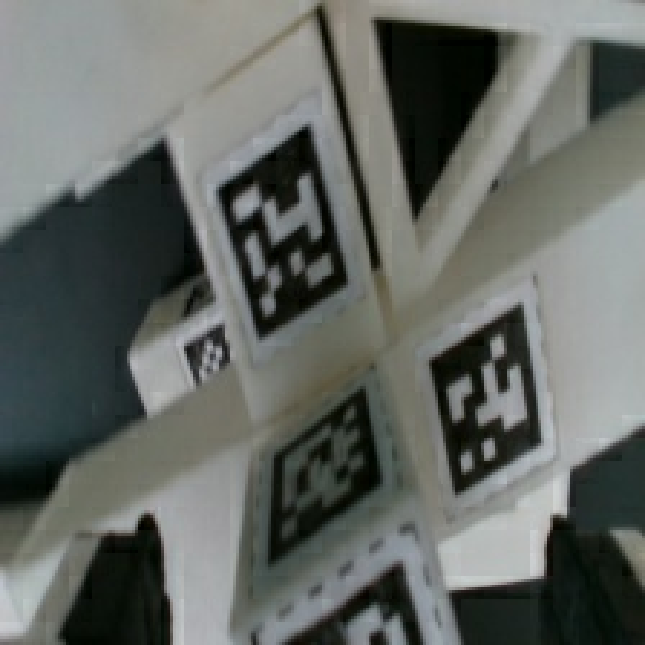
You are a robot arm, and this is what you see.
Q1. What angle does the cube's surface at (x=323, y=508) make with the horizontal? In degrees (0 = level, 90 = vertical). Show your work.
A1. Normal (right, down, forward): x=-0.40, y=-0.85, z=-0.33
Up: x=-0.01, y=0.36, z=-0.93
Result: 89 degrees

